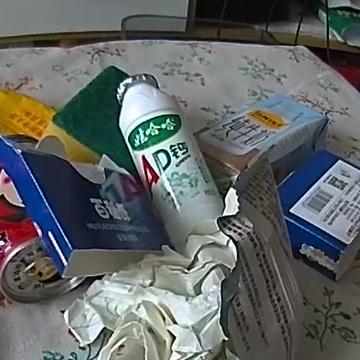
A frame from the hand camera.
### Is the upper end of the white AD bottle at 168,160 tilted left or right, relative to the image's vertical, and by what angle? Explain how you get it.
Ends: upper 131,77; lower 203,244
Result: Left by 23 degrees.

